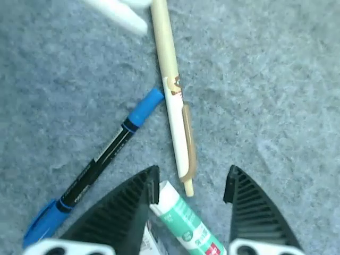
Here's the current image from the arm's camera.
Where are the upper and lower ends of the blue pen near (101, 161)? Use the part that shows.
(160, 91) and (26, 248)
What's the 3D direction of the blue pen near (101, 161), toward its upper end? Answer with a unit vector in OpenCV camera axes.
x=0.65, y=-0.75, z=-0.09
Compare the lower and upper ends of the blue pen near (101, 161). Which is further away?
Lower.
